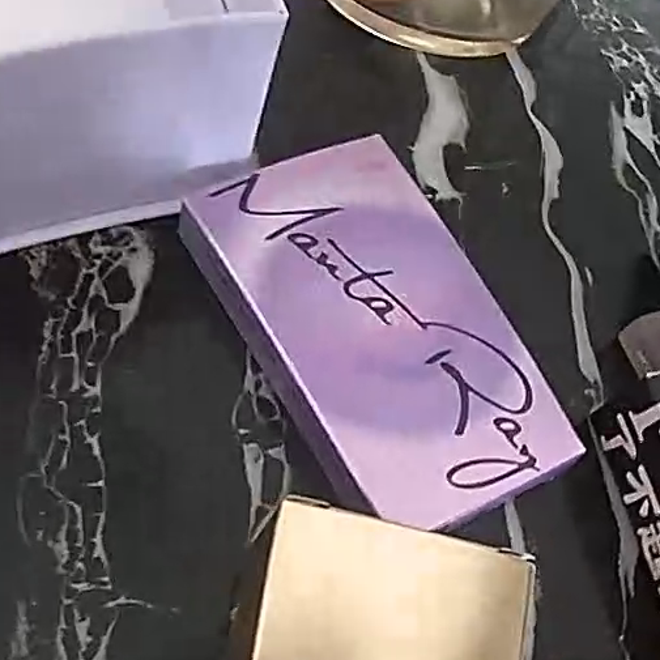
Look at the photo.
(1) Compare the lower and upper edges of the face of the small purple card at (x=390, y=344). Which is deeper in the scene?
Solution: Upper
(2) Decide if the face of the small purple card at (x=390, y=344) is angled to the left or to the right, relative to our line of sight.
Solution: Right
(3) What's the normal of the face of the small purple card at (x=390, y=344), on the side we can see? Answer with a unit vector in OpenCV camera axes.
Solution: x=0.22, y=-0.46, z=-0.86
